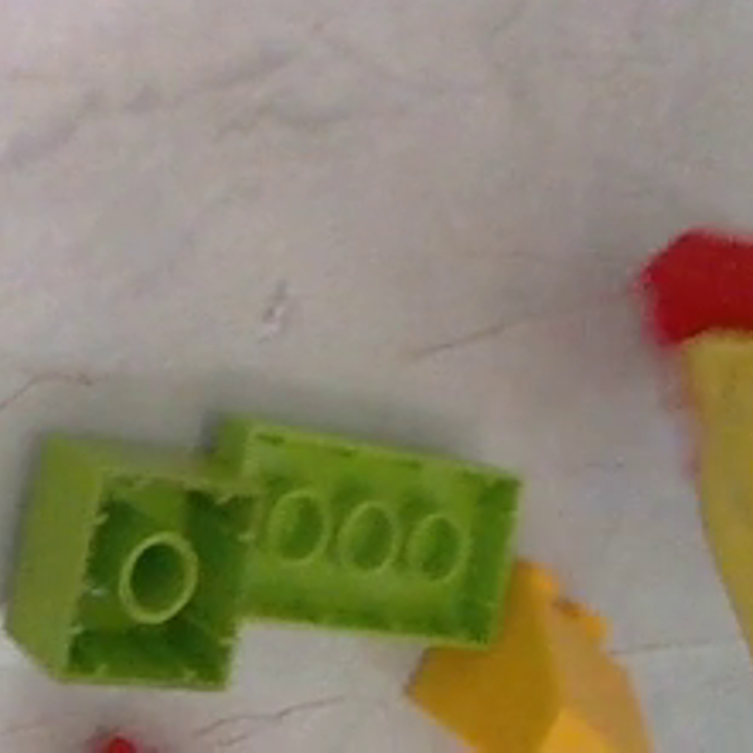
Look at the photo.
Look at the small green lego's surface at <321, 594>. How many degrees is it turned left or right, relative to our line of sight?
right by 39 degrees

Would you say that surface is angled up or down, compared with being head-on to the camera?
down

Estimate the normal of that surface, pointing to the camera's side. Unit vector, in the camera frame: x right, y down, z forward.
(0.62, 0.24, -0.75)

